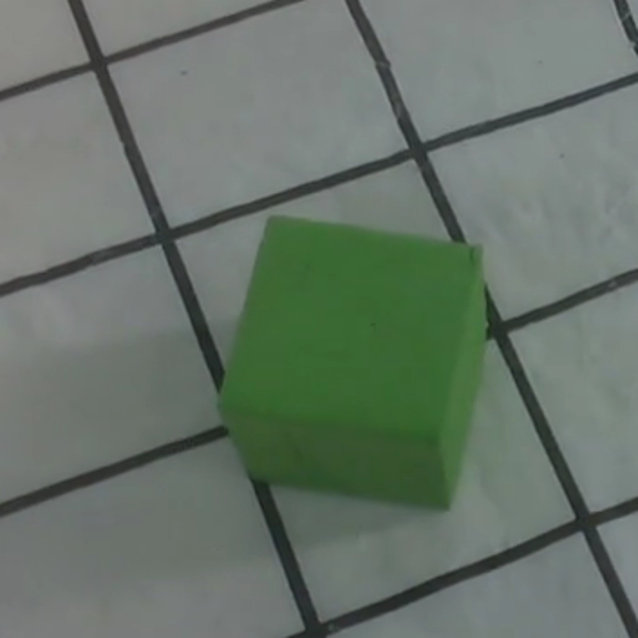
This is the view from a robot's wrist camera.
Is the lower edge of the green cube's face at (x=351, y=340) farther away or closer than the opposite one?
closer
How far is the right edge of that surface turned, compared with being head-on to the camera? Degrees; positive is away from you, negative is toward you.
-5
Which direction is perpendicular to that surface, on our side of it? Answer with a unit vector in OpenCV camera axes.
[-0.10, -0.37, -0.92]
